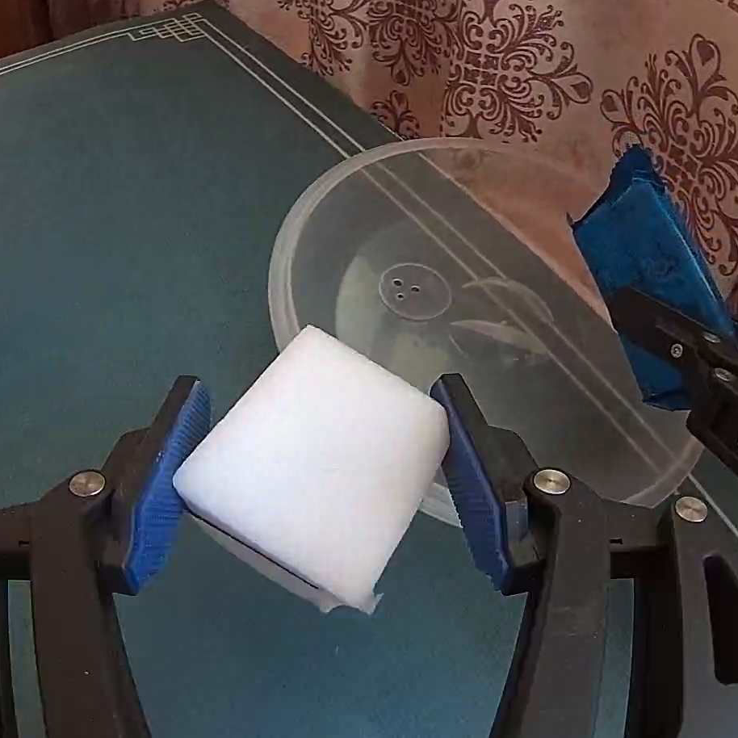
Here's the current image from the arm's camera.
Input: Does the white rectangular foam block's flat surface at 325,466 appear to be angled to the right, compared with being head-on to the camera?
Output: yep
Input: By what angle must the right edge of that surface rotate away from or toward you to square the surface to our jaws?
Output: turn it 9° toward me
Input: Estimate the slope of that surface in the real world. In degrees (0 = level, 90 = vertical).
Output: 6°
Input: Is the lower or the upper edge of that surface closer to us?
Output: lower
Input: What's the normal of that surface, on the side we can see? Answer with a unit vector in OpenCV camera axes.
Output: [0.24, -0.46, -0.85]
